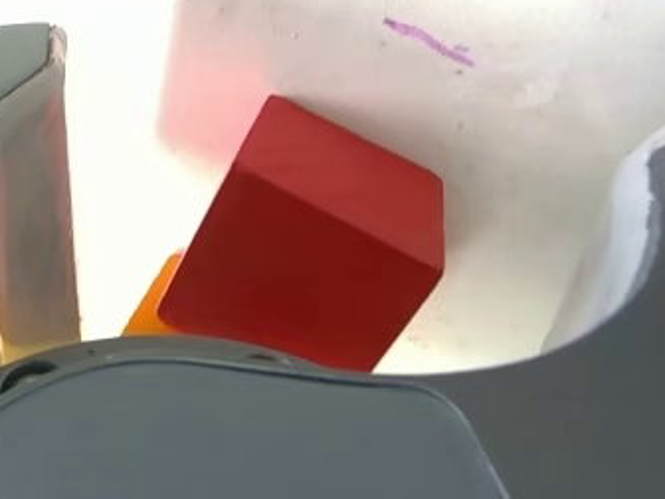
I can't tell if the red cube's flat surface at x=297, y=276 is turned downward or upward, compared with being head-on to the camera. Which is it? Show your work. Normal (right, down, forward): [-0.10, 0.45, -0.89]
Result: Downward.
